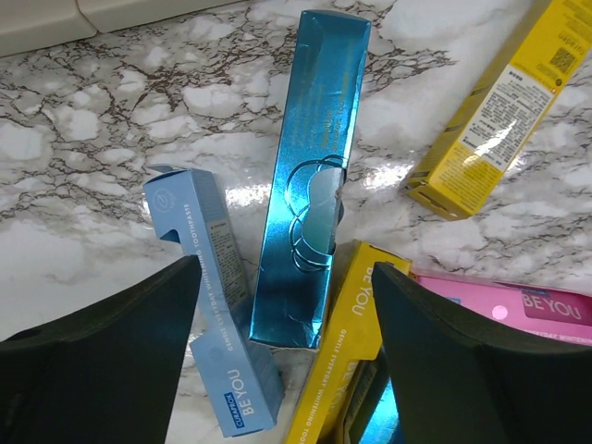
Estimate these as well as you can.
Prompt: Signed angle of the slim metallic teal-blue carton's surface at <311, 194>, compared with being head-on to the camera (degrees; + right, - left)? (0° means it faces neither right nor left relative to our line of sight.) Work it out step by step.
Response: Normal (right, down, forward): x=0.00, y=0.01, z=-1.00
Result: 3

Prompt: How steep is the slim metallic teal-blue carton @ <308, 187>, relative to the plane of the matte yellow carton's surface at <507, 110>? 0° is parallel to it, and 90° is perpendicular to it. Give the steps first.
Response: Ends: upper <336, 12>; lower <282, 347>
Axis, lower to upper (right, down, forward): x=0.16, y=-0.99, z=-0.01
Other normal: x=-0.01, y=0.03, z=-1.00
Result: 1 degree

